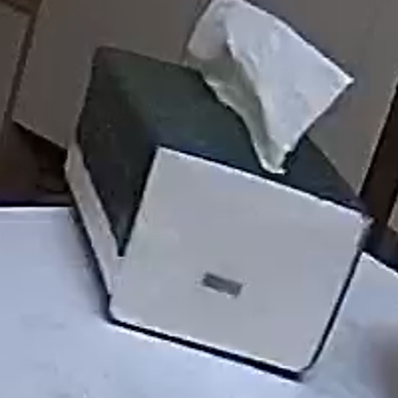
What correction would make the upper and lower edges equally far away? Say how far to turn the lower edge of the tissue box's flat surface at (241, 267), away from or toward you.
turn it 23 deg toward me

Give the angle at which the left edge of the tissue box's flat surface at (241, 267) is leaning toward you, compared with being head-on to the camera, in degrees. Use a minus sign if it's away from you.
13

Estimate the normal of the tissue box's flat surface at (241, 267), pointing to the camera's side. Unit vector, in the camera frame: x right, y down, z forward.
(0.18, 0.34, -0.92)

